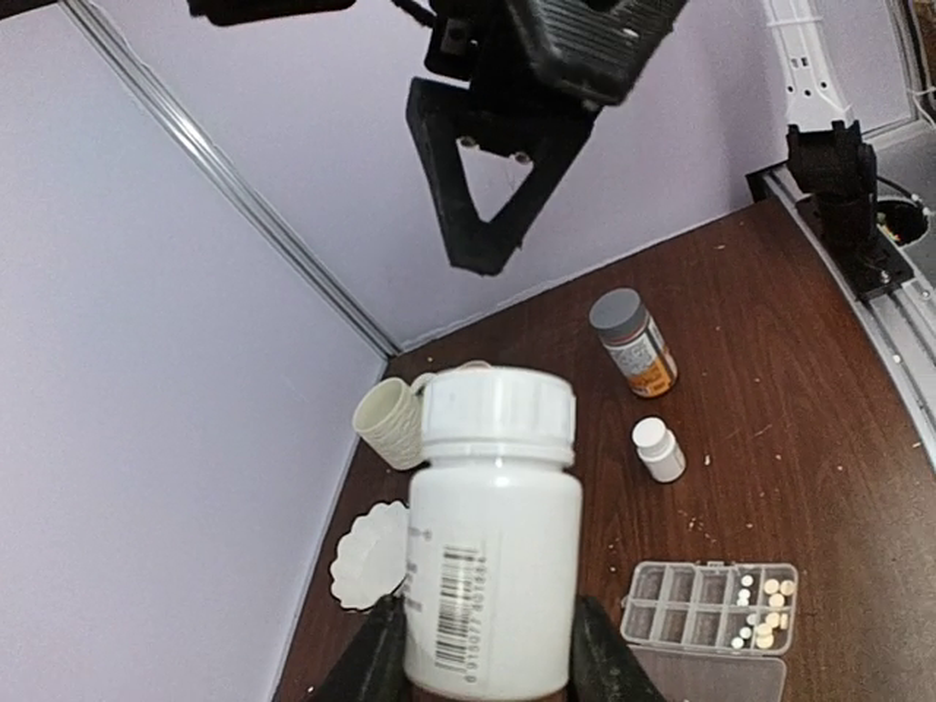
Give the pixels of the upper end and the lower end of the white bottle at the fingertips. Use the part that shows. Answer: (x=502, y=368) and (x=483, y=700)
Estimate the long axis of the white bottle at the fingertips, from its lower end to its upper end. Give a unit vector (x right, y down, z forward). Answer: (0.07, -0.94, 0.34)
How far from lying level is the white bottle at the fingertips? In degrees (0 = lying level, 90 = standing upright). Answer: 24 degrees
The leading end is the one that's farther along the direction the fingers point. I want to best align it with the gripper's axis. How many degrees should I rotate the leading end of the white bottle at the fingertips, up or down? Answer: turn it down by 47 degrees
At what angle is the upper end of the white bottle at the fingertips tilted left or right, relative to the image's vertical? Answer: right by 3 degrees
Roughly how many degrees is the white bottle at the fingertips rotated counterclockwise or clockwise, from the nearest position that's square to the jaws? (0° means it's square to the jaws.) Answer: clockwise by 4 degrees
